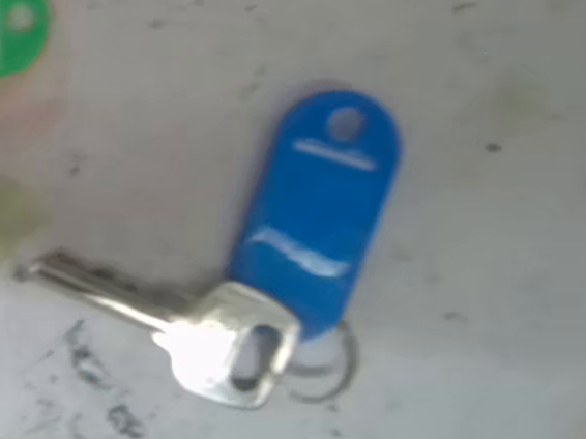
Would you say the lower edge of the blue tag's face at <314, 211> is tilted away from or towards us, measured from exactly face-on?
Away from us
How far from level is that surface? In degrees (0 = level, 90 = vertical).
9°
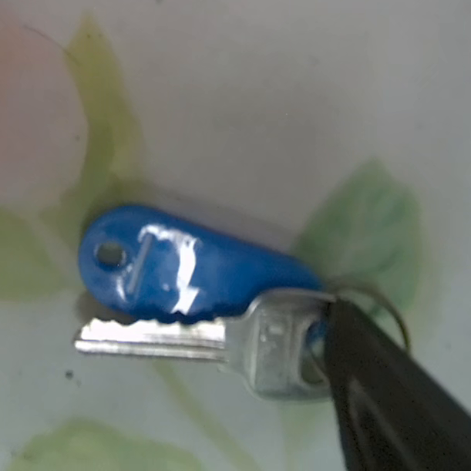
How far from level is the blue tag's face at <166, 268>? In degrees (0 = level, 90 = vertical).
1°
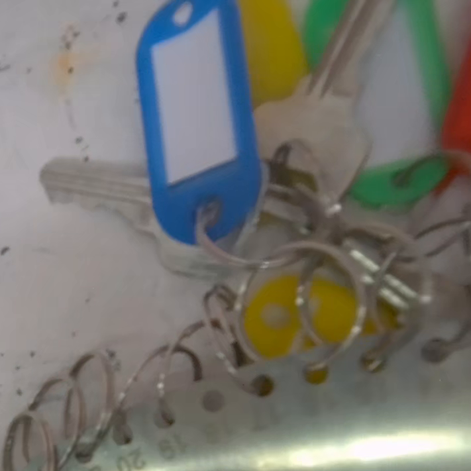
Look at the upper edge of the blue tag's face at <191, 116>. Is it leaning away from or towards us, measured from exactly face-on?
Away from us
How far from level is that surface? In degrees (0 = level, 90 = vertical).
9°
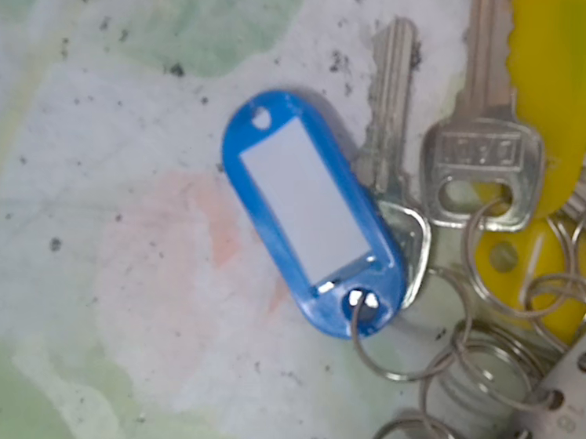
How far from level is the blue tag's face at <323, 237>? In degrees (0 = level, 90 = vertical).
3°
